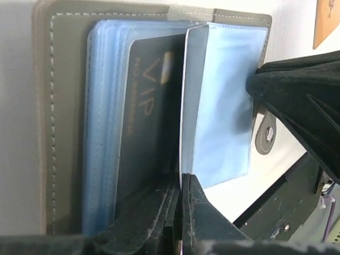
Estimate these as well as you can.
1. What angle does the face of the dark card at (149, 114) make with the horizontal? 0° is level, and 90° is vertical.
5°
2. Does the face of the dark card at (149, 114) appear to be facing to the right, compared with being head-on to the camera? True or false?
True
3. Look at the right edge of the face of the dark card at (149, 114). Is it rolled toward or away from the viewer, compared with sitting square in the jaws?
Away
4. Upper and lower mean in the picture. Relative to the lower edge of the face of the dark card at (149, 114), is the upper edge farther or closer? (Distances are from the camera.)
Closer
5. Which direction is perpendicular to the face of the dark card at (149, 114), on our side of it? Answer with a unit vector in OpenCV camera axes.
(0.77, 0.28, -0.58)
